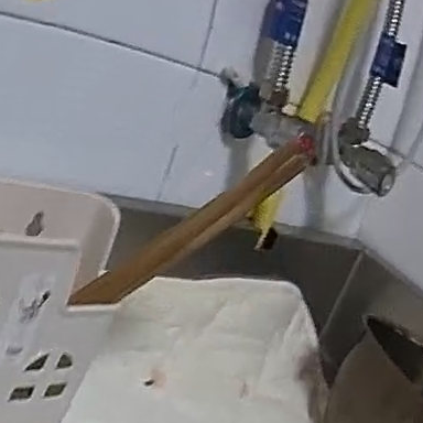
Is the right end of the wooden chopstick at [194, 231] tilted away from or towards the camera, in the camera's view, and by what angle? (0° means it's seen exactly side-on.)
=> towards by 7 degrees
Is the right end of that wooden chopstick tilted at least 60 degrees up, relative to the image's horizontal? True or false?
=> false
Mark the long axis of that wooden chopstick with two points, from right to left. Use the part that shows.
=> [308, 147] and [76, 312]
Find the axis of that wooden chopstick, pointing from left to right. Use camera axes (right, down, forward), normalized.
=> (0.82, -0.56, -0.07)
